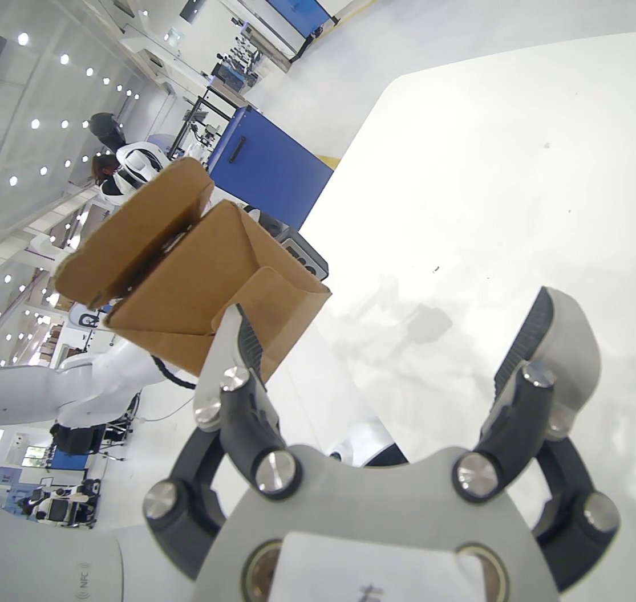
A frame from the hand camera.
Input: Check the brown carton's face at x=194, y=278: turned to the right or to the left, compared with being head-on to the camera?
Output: Right
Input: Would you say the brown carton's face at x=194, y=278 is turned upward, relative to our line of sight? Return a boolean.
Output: False
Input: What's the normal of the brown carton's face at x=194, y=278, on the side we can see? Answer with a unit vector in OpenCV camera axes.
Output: [0.52, 0.23, -0.82]
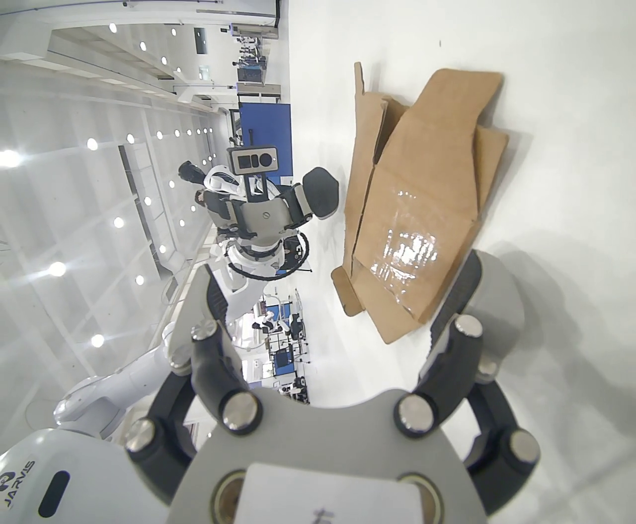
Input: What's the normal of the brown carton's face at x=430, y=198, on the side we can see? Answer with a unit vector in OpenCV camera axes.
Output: [-0.89, 0.13, -0.43]
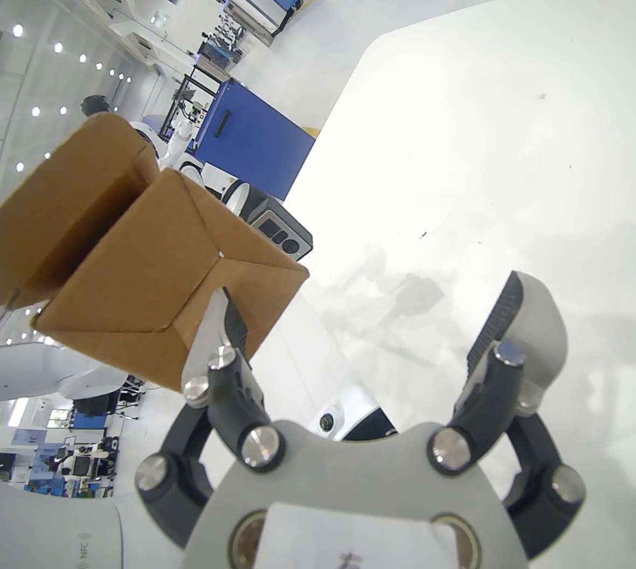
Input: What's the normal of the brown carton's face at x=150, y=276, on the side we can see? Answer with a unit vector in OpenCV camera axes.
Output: [0.60, 0.32, -0.73]
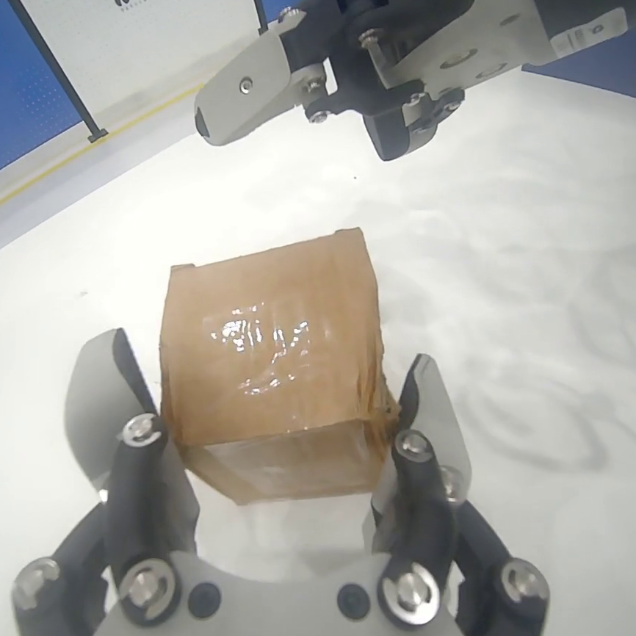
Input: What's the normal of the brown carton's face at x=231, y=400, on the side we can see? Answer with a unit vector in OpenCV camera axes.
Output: [-0.08, -0.45, -0.89]
